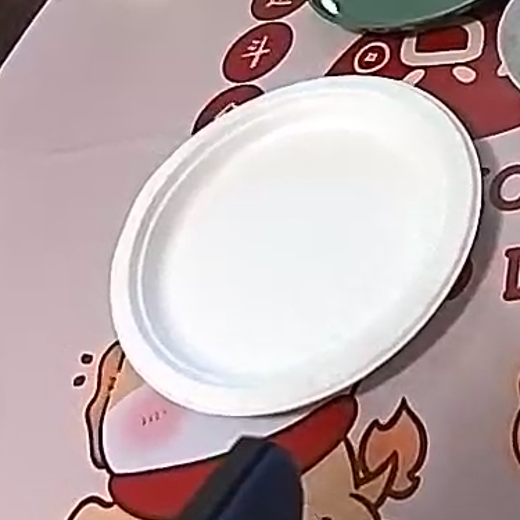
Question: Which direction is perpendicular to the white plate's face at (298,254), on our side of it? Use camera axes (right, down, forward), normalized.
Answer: (-0.41, -0.58, -0.70)

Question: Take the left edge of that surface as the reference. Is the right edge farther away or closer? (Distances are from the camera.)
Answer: closer

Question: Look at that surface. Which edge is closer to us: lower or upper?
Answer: lower

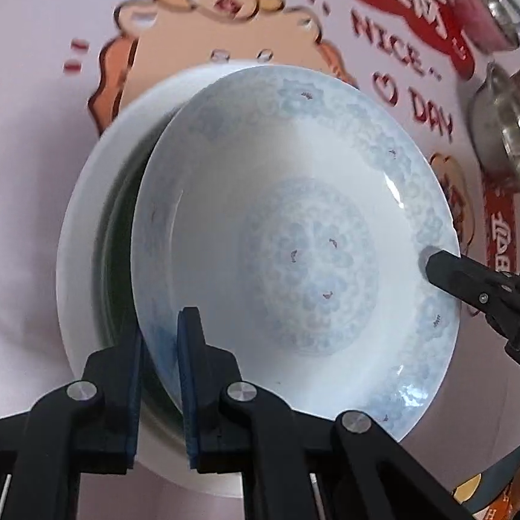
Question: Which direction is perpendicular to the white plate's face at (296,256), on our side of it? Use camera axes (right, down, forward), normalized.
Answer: (0.49, -0.07, -0.87)

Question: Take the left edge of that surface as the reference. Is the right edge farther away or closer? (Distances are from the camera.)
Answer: farther away

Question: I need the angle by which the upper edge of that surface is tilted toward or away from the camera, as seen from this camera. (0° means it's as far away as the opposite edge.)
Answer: away by 5 degrees

